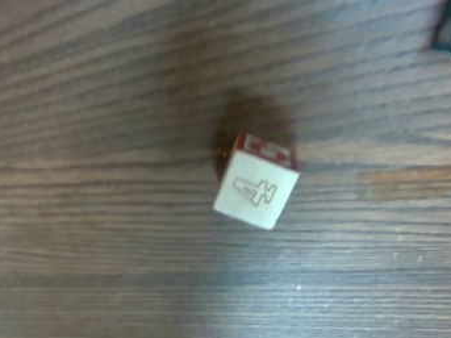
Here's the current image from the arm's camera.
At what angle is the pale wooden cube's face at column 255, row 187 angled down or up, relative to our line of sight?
20 deg down

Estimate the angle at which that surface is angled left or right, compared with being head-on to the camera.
0 deg

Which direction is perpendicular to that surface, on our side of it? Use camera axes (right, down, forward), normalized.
[-0.07, 0.30, -0.95]

